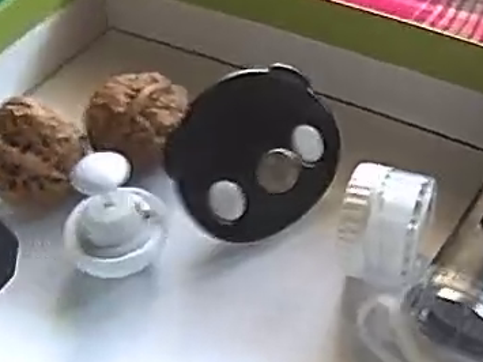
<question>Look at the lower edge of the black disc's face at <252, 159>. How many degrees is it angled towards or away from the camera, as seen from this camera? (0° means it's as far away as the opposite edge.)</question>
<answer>0 degrees</answer>
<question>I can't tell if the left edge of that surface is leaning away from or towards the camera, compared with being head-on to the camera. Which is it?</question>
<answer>Towards the camera</answer>
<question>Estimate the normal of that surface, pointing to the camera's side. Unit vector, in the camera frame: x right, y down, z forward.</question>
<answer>[0.32, 0.03, -0.95]</answer>
